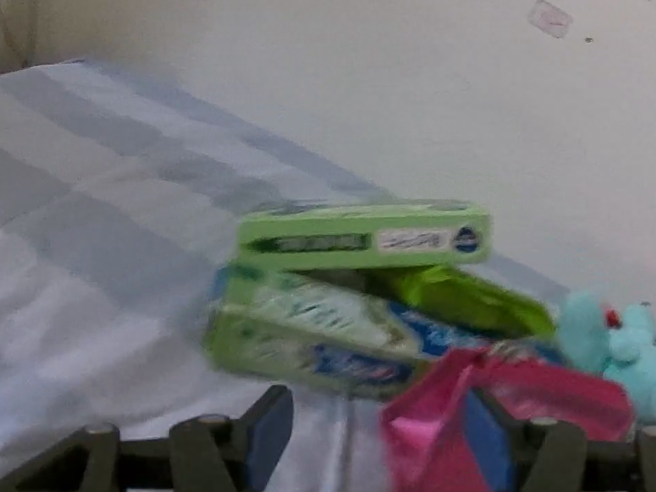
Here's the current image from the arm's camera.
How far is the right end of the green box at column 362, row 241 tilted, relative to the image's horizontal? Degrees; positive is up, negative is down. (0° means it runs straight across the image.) 3
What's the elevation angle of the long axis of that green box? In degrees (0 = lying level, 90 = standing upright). 23°
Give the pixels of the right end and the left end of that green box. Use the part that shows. column 492, row 234 and column 233, row 249
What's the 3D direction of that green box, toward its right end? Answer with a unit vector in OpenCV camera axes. [1.00, -0.06, -0.04]
